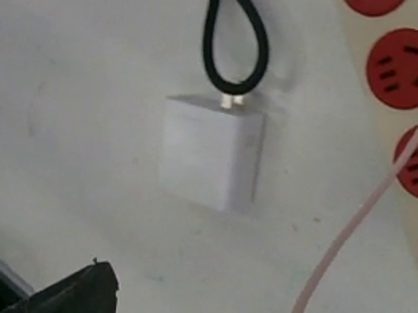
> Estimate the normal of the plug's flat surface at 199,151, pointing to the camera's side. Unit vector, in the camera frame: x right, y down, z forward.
[-0.56, 0.12, -0.82]
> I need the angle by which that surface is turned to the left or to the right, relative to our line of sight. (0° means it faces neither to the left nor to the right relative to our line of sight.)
left by 35 degrees
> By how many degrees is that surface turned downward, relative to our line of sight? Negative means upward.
8
